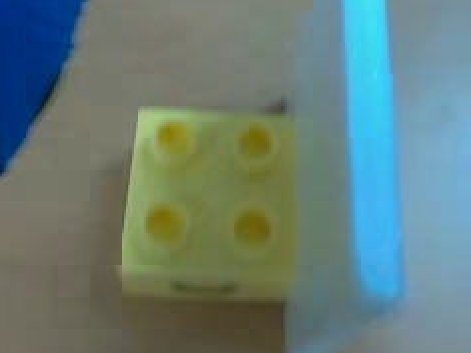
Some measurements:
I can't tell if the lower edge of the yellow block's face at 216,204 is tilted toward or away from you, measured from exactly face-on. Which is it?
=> toward
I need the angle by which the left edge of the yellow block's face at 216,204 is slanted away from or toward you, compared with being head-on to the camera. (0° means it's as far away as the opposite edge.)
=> toward by 3°
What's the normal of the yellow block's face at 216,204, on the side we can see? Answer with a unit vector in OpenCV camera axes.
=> (0.07, -0.27, -0.96)
